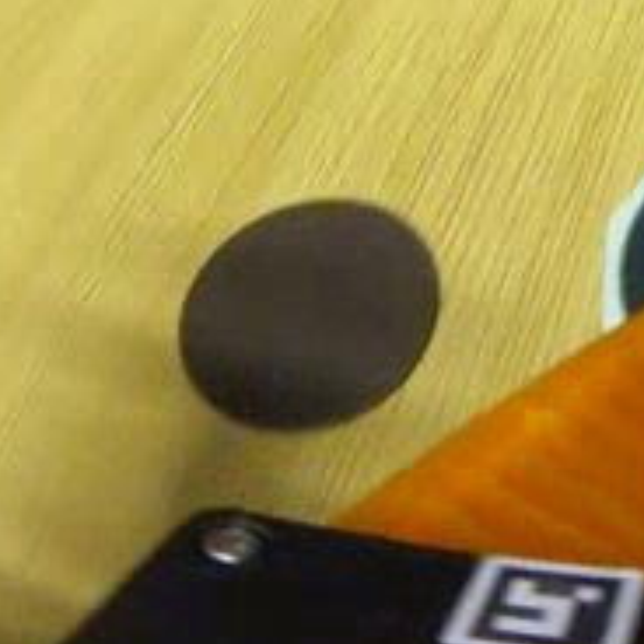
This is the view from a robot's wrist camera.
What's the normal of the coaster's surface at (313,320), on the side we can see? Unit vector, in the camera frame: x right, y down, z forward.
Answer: x=-0.54, y=-0.42, z=-0.73
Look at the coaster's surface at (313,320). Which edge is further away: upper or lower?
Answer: the upper edge
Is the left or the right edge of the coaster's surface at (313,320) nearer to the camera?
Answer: the right edge
